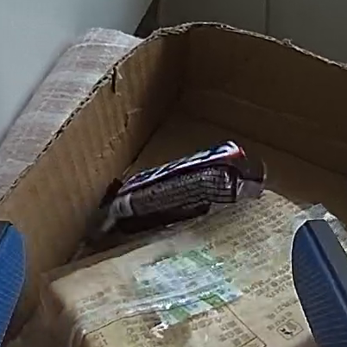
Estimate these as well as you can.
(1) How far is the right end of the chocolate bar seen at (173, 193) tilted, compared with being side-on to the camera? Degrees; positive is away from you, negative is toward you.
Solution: -23
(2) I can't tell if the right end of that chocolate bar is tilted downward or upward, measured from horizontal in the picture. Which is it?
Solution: upward
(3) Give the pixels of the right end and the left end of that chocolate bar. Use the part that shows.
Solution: (260, 159) and (85, 224)
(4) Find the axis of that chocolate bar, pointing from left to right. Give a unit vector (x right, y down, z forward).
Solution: [0.87, -0.34, -0.36]
